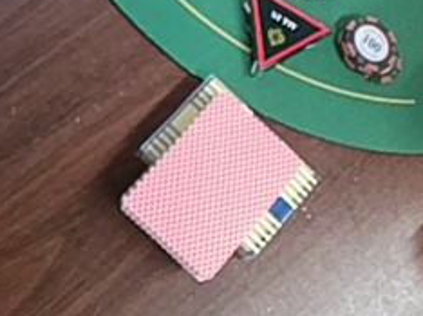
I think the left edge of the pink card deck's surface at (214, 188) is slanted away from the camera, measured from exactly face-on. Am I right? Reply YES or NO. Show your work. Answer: Normal (right, down, forward): [0.25, -0.21, -0.94]
Result: NO
